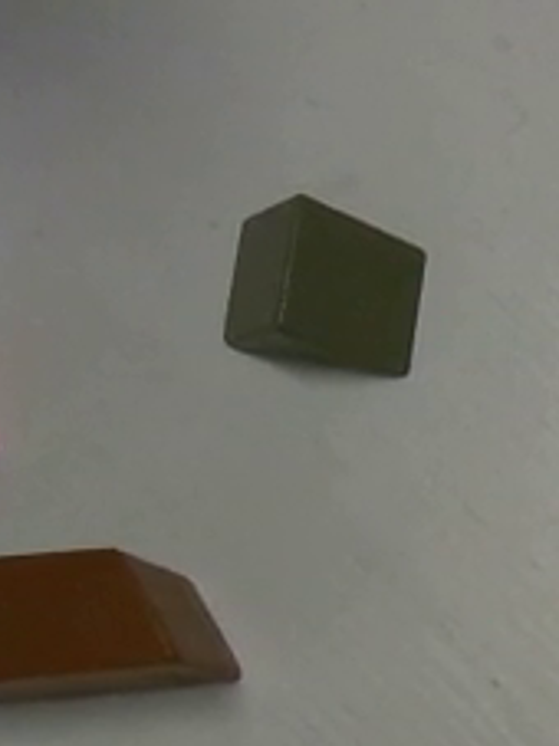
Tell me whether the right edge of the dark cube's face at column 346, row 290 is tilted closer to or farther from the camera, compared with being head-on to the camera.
Farther.
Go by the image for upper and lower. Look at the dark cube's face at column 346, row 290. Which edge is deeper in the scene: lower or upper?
Upper.
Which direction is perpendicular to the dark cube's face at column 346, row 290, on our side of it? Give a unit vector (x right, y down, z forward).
x=0.38, y=-0.14, z=-0.91
